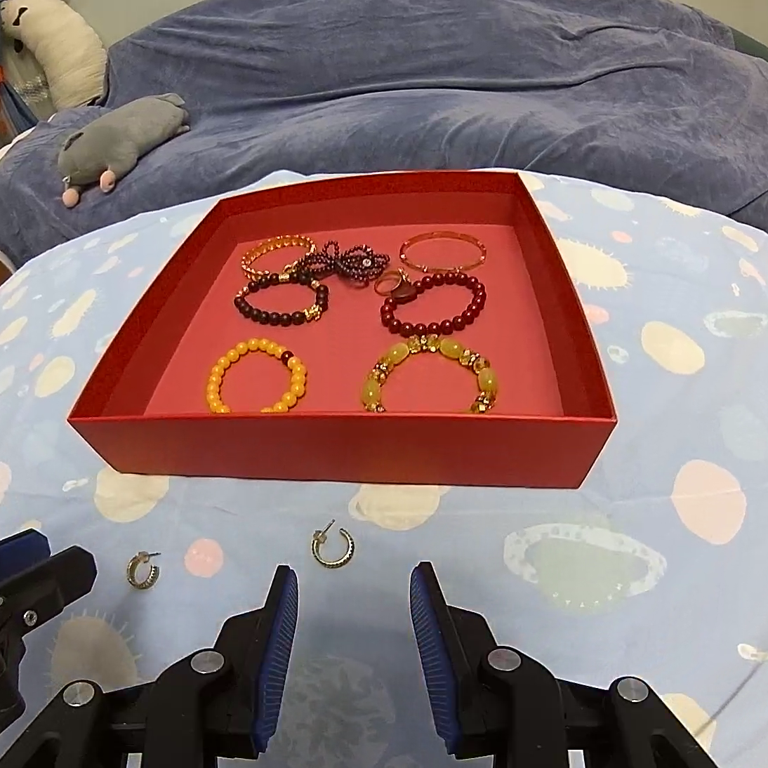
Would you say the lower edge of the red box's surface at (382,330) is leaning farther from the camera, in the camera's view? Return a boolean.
false
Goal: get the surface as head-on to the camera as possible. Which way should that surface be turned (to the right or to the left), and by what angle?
turn it 9° right
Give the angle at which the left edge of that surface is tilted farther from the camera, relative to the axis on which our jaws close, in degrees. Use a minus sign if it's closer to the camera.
9
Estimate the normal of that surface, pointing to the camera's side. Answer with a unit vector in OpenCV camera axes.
(-0.10, -0.67, -0.74)
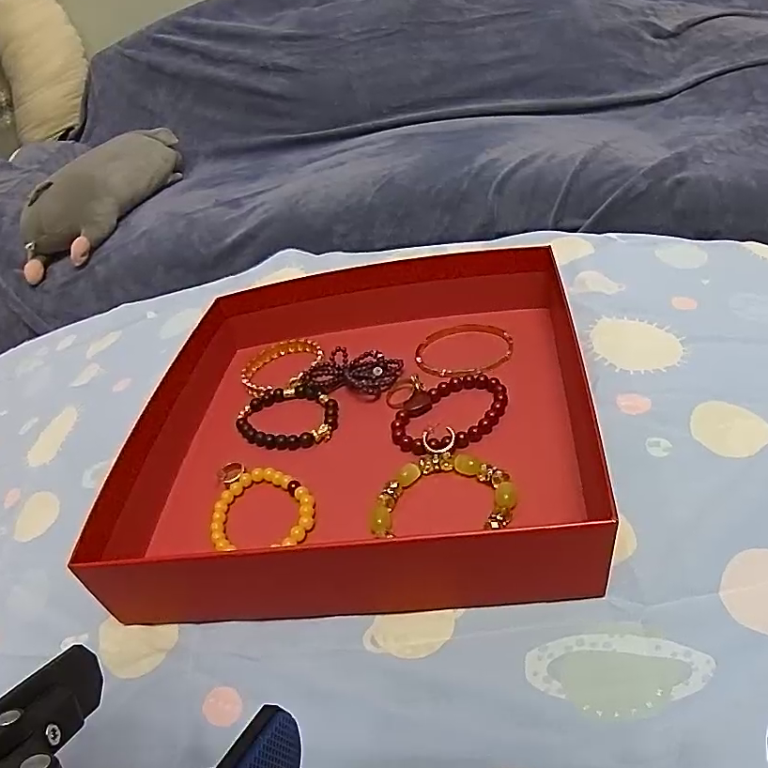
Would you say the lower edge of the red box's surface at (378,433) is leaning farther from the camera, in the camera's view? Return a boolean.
false
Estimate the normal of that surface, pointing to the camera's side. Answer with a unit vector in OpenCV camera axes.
(-0.21, -0.79, -0.57)
